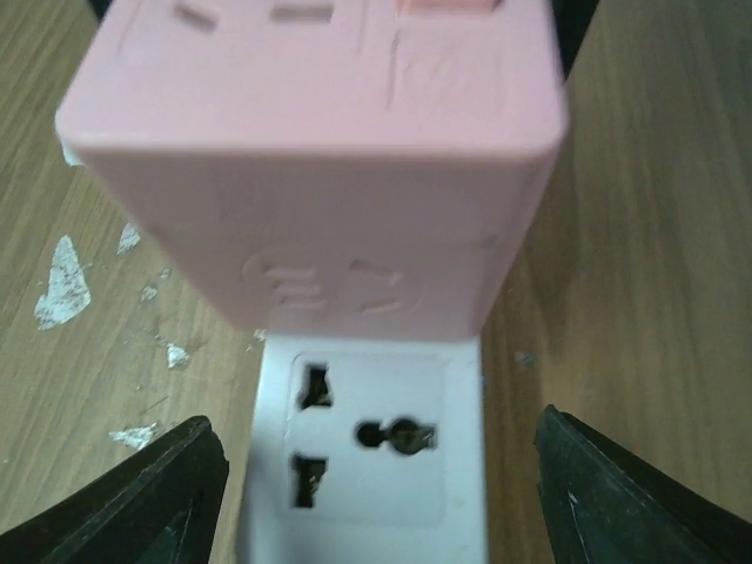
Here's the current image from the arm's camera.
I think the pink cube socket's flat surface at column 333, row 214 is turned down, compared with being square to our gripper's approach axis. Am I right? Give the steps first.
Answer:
Normal (right, down, forward): (-0.06, 0.89, -0.45)
Fingers: (0.00, -0.44, 0.90)
Result: yep
